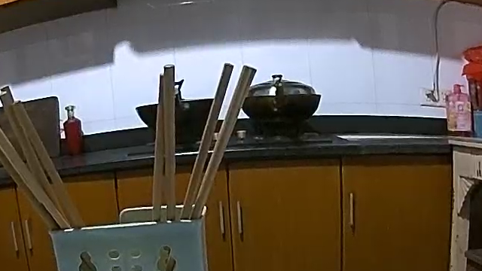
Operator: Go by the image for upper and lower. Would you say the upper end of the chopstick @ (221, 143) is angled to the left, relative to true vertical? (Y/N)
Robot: N
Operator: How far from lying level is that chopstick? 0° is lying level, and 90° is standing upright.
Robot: 67°.
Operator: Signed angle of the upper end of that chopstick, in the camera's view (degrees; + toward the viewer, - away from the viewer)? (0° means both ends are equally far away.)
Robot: 5
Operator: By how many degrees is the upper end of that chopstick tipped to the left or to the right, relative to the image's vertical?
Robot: Right by 20°.
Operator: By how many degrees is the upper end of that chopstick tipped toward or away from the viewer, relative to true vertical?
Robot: Toward by 3°.
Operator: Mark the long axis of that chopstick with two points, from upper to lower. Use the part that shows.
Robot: (250, 66) and (193, 221)
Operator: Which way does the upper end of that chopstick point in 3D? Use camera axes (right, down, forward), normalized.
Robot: x=0.35, y=-0.94, z=-0.05
